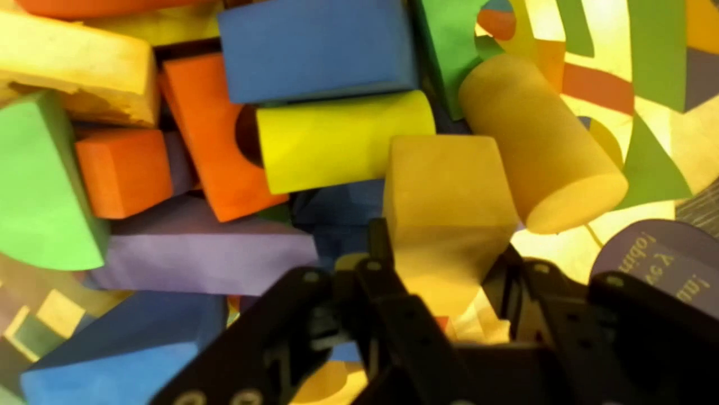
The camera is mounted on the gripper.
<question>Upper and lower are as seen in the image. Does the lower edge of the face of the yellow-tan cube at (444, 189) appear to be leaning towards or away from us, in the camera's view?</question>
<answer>towards us</answer>
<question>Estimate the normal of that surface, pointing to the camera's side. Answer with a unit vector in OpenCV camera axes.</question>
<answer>(0.01, -0.56, -0.83)</answer>
